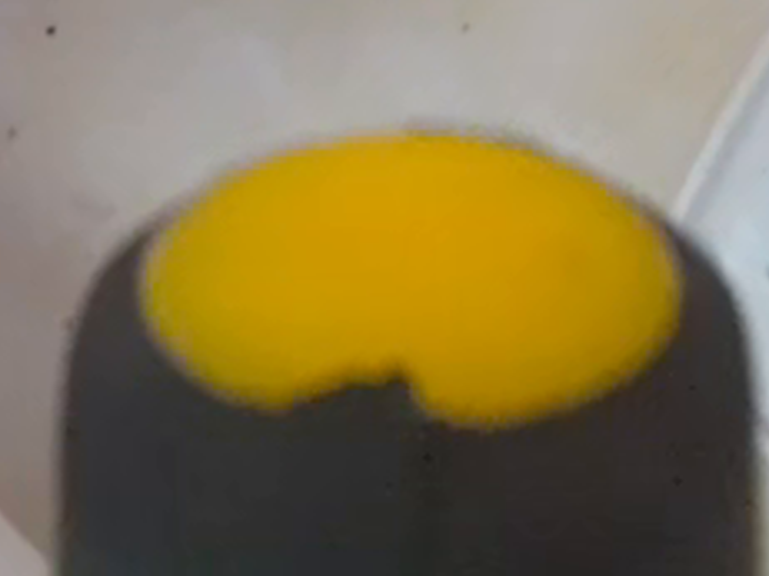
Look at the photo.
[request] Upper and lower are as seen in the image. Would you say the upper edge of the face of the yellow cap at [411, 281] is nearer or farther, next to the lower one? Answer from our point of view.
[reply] farther
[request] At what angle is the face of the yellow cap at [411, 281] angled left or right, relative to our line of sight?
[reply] 3 degrees left
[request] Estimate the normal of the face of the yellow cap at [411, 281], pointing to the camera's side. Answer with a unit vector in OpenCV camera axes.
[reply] (-0.04, -0.77, -0.64)
